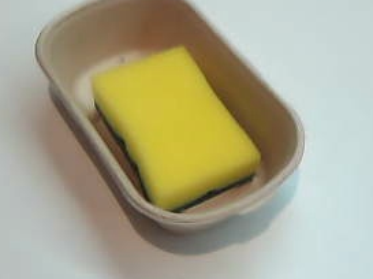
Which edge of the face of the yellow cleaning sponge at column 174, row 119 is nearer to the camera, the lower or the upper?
lower
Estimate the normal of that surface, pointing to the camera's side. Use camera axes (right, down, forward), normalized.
x=0.01, y=-0.61, z=-0.79
